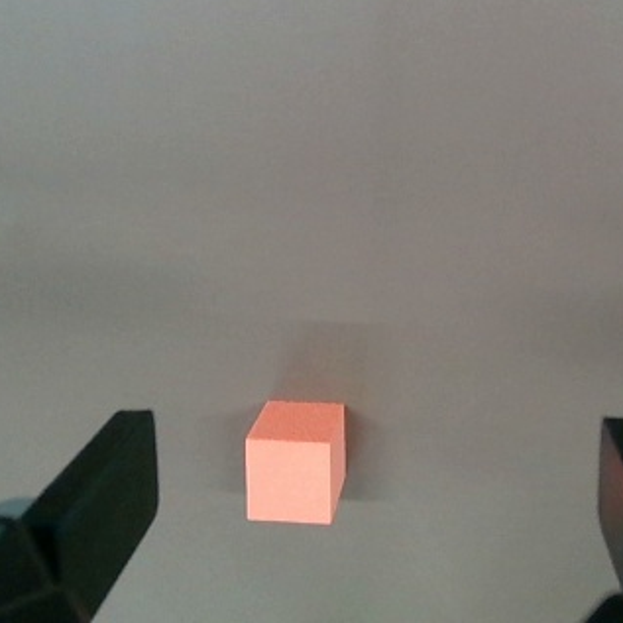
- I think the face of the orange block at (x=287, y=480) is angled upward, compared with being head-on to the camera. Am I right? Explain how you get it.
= Normal (right, down, forward): x=-0.22, y=0.34, z=-0.92
Result: No.
